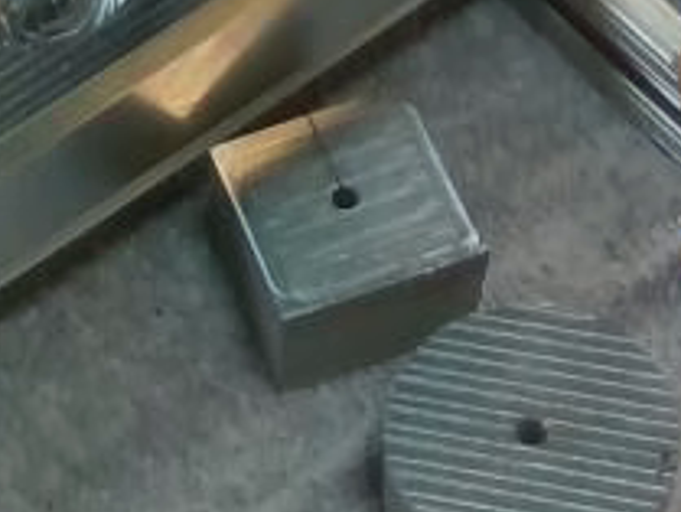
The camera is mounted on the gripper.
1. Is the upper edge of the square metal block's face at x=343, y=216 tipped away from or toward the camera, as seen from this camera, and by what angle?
Away by 31°
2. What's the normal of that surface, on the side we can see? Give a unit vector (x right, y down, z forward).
[-0.03, -0.49, -0.87]
